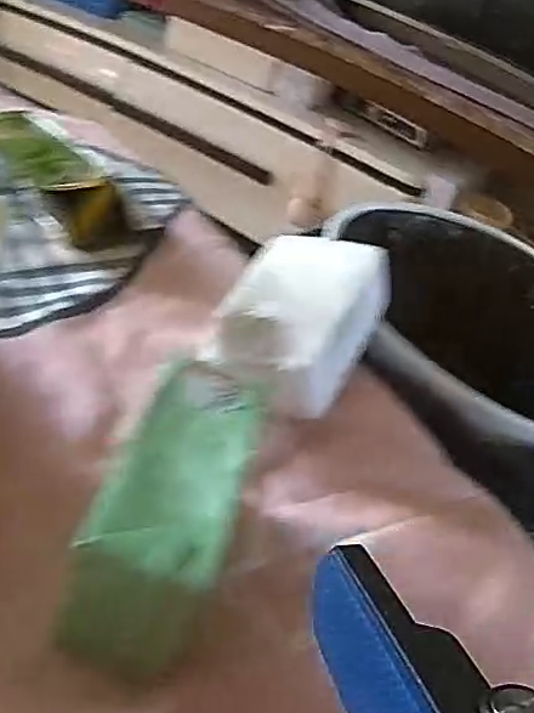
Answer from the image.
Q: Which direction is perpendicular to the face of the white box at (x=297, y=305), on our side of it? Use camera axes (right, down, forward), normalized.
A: [-0.10, -0.74, -0.66]
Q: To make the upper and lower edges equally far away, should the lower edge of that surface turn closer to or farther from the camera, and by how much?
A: Turn it farther from the camera by 52 deg
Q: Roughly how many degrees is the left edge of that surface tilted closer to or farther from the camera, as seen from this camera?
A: Farther by 7 deg
